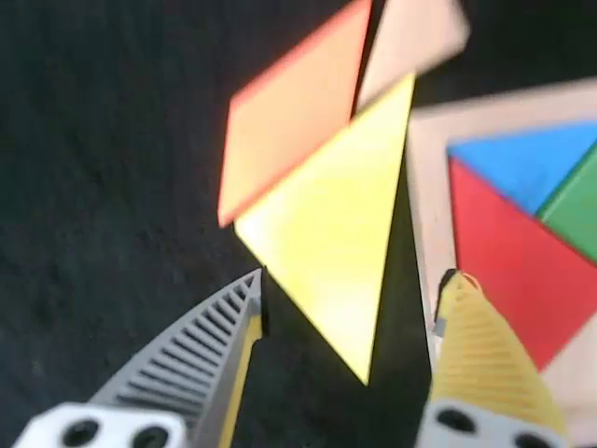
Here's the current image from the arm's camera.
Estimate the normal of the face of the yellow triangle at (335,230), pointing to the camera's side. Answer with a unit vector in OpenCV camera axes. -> (-0.01, 0.20, -0.98)
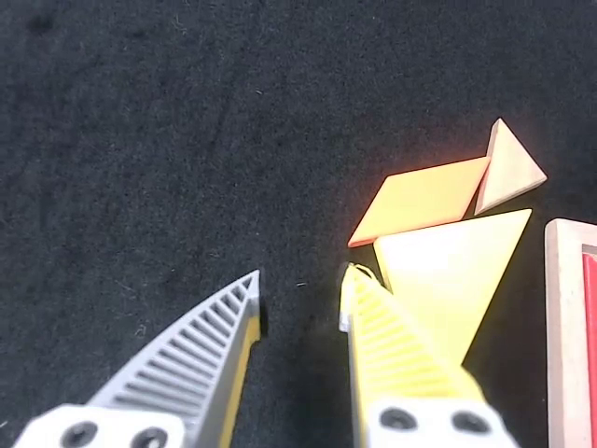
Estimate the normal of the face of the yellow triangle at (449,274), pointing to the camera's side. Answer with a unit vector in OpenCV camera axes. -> (0.07, -0.35, -0.93)
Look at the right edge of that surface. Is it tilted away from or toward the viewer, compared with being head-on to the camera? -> Away from the viewer
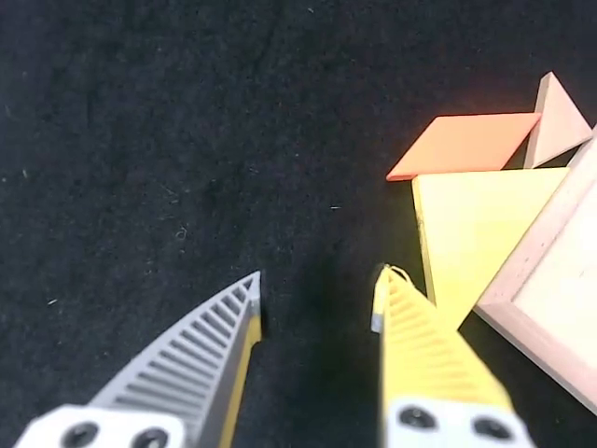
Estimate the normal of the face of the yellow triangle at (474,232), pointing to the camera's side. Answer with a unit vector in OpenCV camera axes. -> (0.10, -0.17, -0.98)
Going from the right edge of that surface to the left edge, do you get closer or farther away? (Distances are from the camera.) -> Closer
